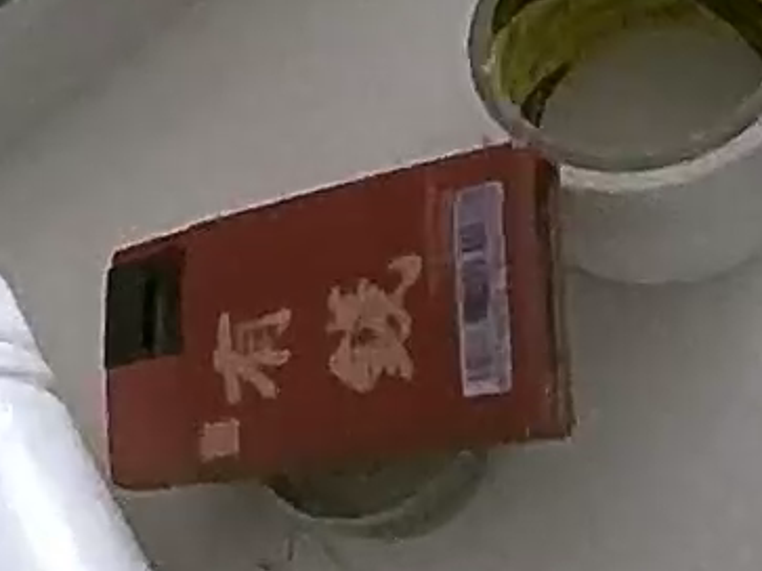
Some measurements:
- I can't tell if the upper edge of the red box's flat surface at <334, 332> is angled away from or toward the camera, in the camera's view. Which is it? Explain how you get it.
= Normal (right, down, forward): (-0.56, -0.19, -0.81)
Result: Away.
